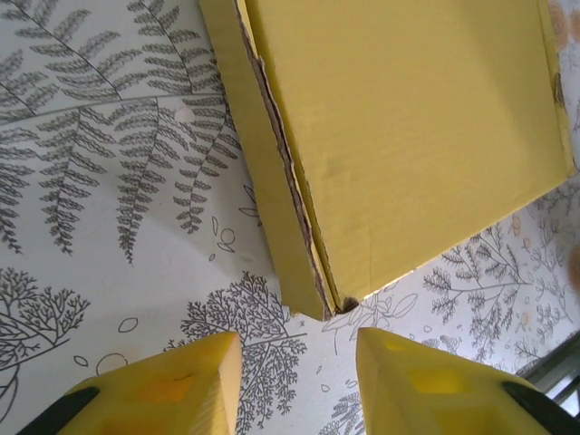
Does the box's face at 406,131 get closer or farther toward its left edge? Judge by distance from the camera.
closer
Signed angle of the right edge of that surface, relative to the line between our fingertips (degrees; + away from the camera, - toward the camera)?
32
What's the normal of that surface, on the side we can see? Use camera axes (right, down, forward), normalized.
(0.51, -0.04, -0.86)
